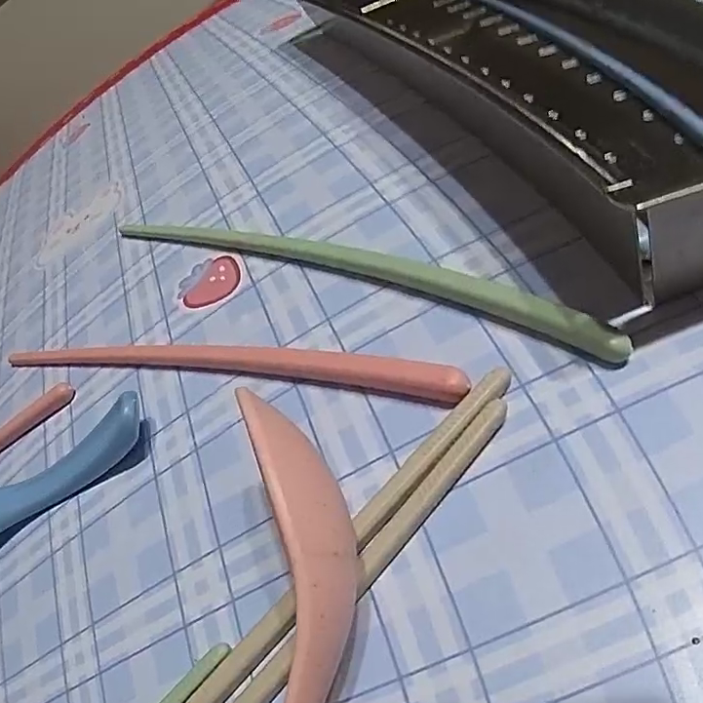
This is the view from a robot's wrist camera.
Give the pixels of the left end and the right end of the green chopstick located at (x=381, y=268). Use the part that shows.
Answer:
(x=119, y=230) and (x=630, y=354)
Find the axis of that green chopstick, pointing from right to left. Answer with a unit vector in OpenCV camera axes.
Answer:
(-0.72, -0.27, 0.64)
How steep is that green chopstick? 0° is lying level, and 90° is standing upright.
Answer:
0 deg
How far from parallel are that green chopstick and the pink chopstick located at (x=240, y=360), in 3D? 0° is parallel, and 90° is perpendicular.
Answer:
13 deg
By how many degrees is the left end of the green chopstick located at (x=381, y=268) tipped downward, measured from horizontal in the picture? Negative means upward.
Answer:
-14
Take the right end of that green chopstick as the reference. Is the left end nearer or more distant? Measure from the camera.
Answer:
more distant
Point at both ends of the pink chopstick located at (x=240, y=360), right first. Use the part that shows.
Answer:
(x=469, y=390) and (x=9, y=359)
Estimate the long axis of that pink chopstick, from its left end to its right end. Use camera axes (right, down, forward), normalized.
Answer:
(0.83, 0.08, -0.56)
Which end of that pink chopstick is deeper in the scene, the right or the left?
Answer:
the left end
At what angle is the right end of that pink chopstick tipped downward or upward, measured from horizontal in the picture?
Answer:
downward by 4 deg
